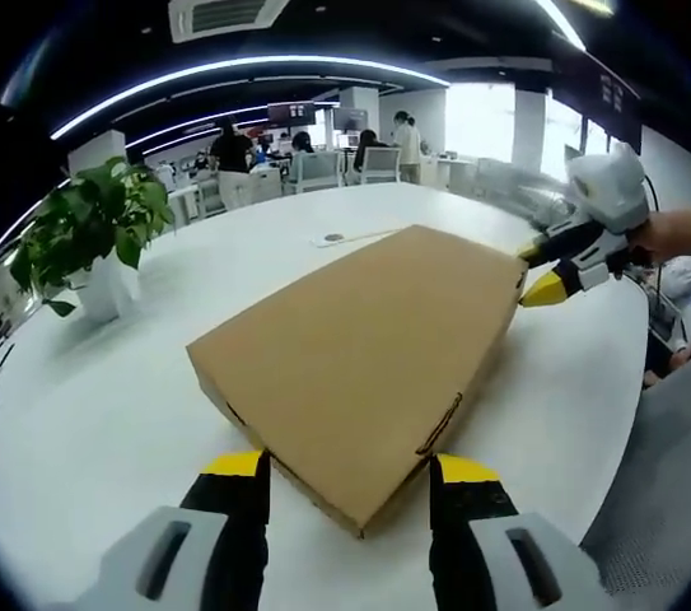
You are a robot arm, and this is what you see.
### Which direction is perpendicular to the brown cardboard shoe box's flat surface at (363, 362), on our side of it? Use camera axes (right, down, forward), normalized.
(-0.04, -0.81, -0.59)

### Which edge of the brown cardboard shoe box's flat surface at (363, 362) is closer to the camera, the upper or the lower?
Lower

